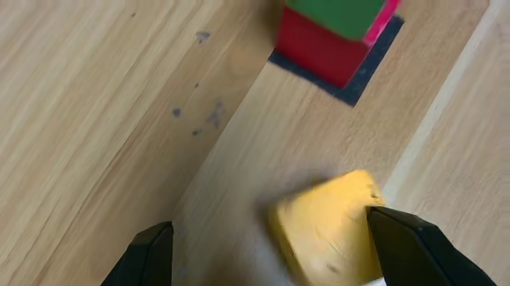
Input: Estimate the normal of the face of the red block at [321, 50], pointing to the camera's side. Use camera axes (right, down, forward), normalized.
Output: x=-0.54, y=0.79, z=-0.29
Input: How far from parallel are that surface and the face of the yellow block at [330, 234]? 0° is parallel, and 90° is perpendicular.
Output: 88°
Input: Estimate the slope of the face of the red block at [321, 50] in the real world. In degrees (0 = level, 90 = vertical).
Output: 88°
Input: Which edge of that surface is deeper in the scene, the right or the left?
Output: The left edge
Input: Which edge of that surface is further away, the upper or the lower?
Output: The lower edge
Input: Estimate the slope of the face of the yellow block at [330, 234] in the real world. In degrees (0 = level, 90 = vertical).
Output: 1°
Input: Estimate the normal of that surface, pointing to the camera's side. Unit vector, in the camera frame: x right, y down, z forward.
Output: x=0.04, y=-0.28, z=-0.96
